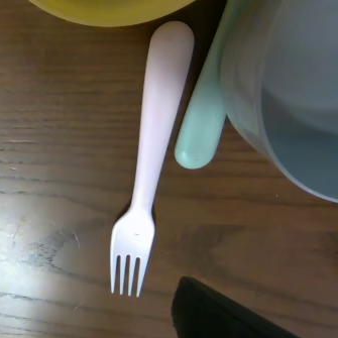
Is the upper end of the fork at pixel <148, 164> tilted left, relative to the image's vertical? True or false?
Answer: False
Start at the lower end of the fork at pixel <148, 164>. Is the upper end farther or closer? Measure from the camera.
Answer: Closer
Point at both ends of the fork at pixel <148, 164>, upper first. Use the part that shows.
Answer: <176, 21> and <122, 296>
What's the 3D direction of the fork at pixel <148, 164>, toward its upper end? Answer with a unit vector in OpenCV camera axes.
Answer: [0.18, -0.95, -0.26]
